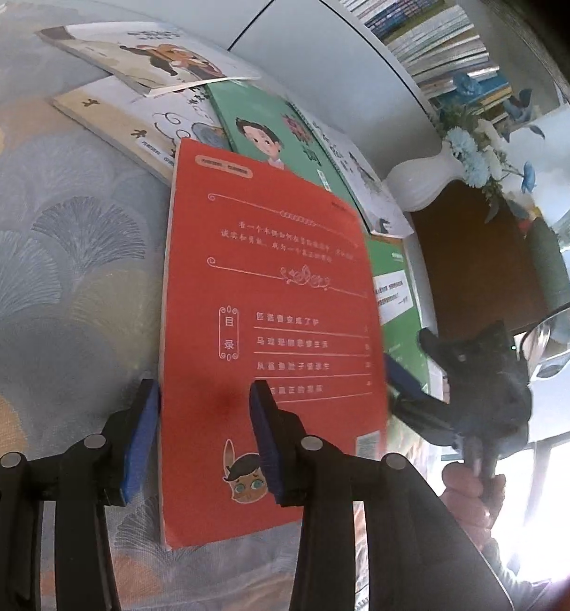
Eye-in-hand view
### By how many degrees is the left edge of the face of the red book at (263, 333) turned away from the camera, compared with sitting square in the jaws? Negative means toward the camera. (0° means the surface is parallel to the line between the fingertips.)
-20

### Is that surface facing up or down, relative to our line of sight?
up

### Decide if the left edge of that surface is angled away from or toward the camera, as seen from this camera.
toward

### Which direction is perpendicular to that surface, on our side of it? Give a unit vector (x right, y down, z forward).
(0.59, -0.27, -0.76)

